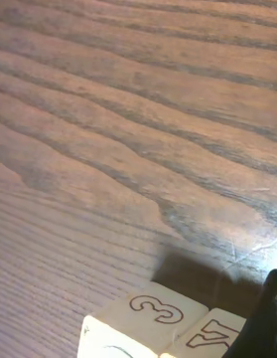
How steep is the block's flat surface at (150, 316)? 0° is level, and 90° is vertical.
90°
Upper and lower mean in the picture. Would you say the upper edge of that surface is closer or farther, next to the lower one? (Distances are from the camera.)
Farther
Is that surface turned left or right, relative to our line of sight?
Right
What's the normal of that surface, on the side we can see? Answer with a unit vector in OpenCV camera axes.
[0.16, -0.96, -0.23]
